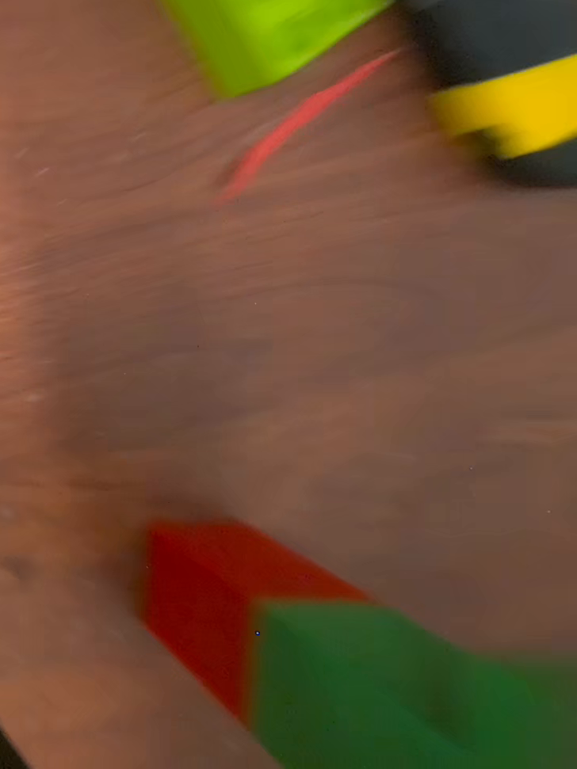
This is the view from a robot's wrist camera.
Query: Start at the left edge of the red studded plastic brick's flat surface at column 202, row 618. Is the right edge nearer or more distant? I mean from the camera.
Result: Nearer
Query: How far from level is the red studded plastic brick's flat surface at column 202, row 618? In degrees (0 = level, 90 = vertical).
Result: 81 degrees
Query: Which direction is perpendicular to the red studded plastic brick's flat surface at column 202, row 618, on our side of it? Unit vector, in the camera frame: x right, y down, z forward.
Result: (-0.81, -0.03, -0.59)
